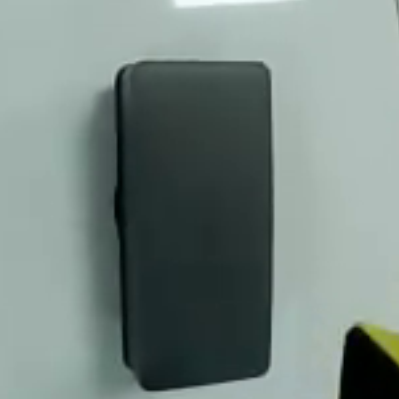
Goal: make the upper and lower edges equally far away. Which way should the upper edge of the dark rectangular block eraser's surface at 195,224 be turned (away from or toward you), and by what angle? turn it 7° away from me
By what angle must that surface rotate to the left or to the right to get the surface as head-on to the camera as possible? turn it 14° left
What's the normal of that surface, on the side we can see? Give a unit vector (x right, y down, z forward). (0.24, 0.08, -0.97)
